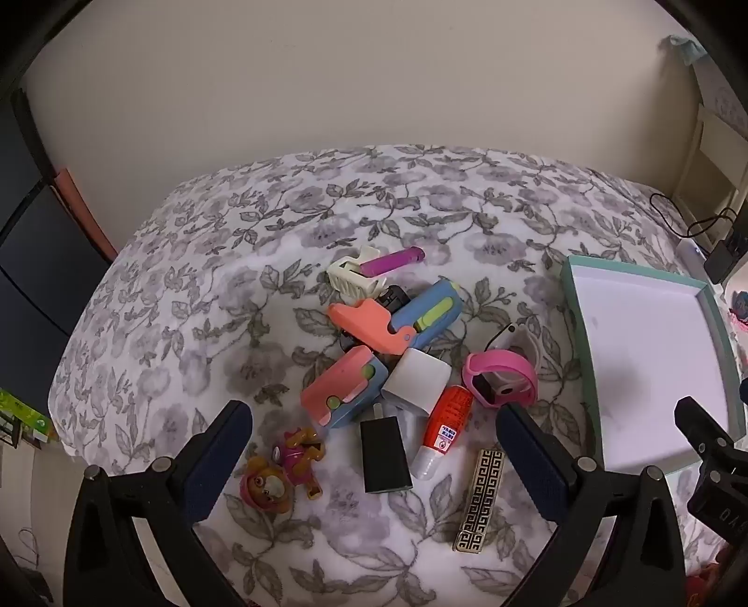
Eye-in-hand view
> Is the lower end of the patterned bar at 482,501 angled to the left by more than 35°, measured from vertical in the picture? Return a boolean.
False
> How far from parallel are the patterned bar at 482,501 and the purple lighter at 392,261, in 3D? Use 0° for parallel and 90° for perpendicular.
38°.
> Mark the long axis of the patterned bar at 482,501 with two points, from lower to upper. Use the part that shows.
466,553 and 493,448
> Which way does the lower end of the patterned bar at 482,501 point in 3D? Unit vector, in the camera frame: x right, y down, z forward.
(-0.29, 0.79, -0.54)
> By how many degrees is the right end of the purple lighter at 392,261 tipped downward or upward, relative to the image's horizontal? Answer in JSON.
{"direction": "up", "degrees": 18}
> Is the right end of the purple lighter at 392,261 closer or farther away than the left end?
Farther away.
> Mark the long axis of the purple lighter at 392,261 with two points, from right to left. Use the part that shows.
424,251 and 360,272
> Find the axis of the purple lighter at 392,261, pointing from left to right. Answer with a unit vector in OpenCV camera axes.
(0.76, -0.33, 0.56)
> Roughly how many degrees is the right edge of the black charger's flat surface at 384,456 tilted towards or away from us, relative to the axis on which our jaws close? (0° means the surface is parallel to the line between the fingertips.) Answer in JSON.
{"direction": "towards", "degrees": 9}
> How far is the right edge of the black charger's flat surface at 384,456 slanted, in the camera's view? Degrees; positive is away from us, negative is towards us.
-7
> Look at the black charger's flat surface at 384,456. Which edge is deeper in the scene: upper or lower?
The upper edge.
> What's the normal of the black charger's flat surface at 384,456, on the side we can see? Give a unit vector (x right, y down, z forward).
(-0.14, -0.66, -0.74)
